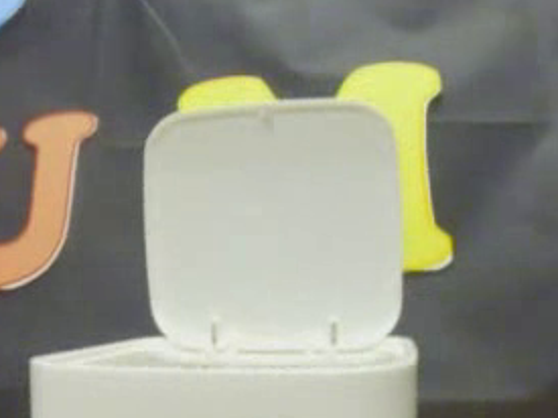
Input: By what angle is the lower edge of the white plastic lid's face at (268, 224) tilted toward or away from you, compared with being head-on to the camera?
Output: Toward by 3°
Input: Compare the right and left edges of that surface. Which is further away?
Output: Left
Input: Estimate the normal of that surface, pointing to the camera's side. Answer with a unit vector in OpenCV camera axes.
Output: x=-0.22, y=-0.08, z=-0.97
